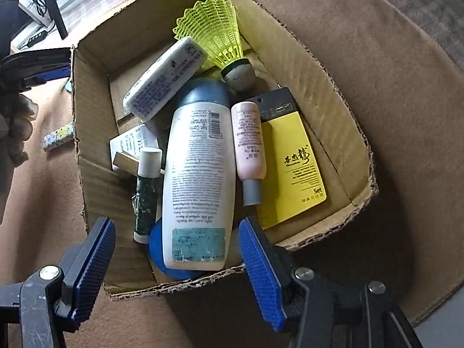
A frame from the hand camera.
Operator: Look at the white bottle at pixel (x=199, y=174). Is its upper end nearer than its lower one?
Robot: No.
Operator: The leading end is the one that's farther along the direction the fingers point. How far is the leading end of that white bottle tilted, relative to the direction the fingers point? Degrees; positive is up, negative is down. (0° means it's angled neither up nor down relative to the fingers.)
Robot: 47
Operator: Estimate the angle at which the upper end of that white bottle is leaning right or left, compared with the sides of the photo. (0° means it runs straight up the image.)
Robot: 3 deg right.
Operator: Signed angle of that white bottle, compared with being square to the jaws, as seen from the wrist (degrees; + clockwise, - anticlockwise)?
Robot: 7
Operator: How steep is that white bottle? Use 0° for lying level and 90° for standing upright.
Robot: 7 deg.
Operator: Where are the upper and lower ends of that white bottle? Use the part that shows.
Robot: (x=203, y=78) and (x=192, y=270)
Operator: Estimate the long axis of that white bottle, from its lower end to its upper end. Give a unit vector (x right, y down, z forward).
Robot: [-0.01, -0.91, 0.41]
